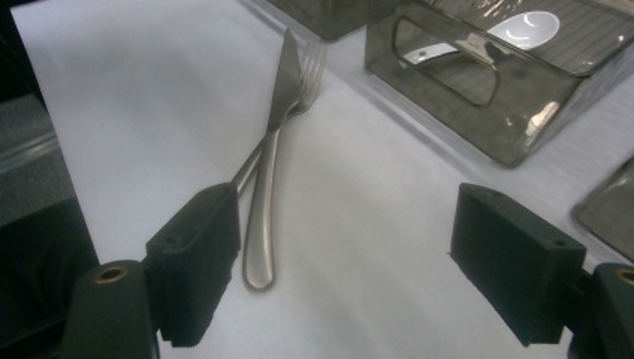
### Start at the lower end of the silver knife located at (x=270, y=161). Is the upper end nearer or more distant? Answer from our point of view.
more distant

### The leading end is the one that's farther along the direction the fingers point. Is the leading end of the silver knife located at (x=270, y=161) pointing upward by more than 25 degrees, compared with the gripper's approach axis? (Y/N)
Y

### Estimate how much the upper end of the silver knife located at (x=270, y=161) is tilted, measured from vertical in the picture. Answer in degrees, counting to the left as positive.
-10

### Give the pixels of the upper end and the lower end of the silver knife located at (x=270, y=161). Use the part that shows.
(x=294, y=31) and (x=247, y=288)

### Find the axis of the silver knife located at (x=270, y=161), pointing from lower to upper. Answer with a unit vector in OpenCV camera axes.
(0.08, -0.85, 0.52)

